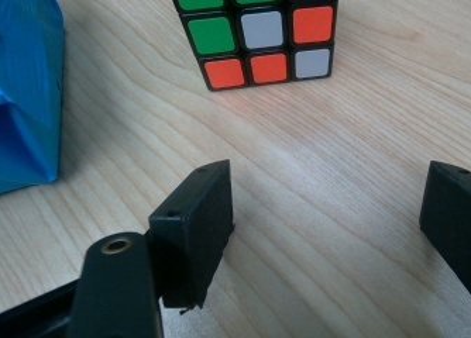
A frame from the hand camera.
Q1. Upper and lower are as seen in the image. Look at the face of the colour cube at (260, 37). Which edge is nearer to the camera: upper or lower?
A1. Upper.

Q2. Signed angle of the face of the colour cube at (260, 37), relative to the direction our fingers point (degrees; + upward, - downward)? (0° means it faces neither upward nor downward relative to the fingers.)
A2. -43

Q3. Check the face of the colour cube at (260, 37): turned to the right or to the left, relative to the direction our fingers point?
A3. Right.

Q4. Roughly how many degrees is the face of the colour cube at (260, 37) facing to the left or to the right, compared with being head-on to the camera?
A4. 5° right.

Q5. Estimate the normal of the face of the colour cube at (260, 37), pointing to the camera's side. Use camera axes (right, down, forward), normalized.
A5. x=0.04, y=0.86, z=-0.51

